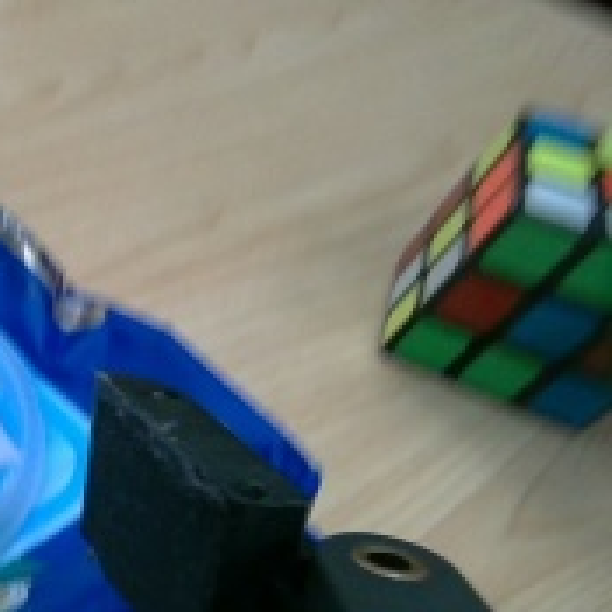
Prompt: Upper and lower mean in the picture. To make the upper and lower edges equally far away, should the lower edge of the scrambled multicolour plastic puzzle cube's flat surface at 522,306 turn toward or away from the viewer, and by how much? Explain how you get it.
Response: Normal (right, down, forward): (-0.18, 0.57, -0.80)
Result: Turn it 35° toward the viewer

